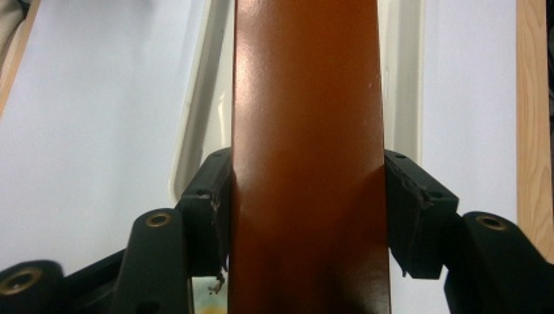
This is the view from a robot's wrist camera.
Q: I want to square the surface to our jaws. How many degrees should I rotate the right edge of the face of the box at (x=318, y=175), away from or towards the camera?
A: Turn it 1 degree towards the camera.
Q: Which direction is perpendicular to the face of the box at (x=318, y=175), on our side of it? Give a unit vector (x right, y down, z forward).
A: [0.02, -0.12, -0.99]
